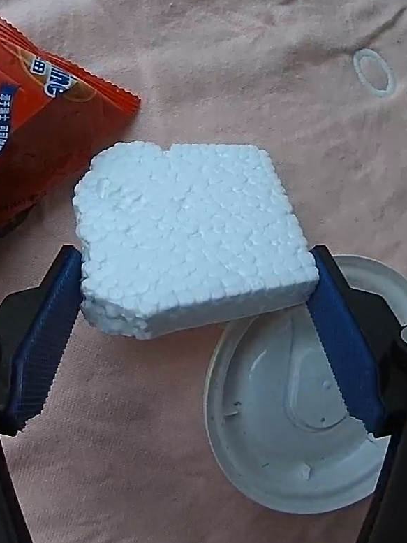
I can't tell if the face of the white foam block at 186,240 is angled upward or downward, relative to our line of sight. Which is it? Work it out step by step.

Normal (right, down, forward): x=0.12, y=-0.57, z=-0.81
Result: up

